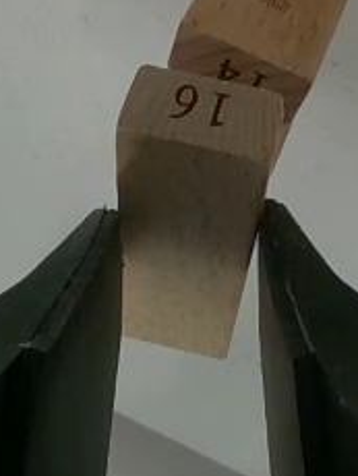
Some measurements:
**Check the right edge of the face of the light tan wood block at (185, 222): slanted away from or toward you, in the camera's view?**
Toward

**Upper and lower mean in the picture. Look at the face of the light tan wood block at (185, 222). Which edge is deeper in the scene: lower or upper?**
Lower

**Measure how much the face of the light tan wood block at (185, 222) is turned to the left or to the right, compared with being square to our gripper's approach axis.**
Left by 13°

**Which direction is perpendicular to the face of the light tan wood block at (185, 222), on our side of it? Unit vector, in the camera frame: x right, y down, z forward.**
[-0.24, 0.83, -0.51]

